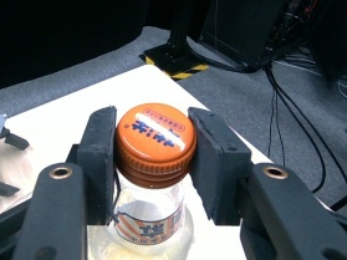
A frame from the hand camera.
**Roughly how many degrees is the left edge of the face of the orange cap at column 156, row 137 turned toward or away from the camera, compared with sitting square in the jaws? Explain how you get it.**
Normal (right, down, forward): (0.14, -0.67, -0.73)
Line between the fingertips: (0.99, 0.00, 0.17)
Result: toward by 1°

